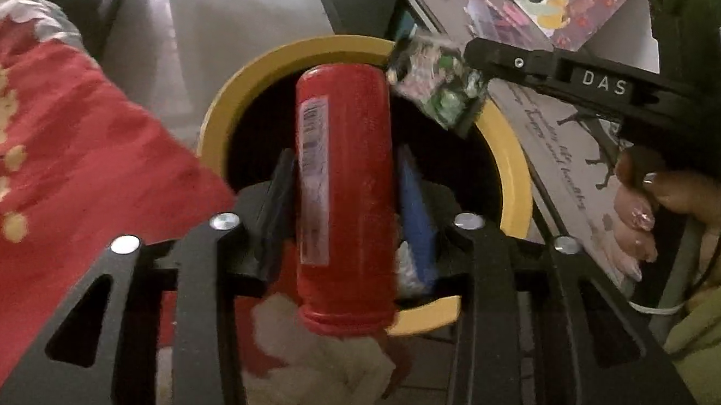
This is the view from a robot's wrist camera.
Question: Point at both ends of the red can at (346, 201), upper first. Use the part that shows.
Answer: (345, 63) and (347, 336)

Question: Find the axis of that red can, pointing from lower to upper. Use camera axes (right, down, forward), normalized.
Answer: [-0.02, -0.98, 0.20]

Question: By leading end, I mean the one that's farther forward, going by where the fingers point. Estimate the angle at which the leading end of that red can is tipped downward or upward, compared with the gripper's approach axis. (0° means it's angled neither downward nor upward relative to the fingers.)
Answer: 42° up.

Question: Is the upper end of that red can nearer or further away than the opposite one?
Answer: Further away.

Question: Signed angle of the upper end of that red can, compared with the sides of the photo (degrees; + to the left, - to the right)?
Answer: 0

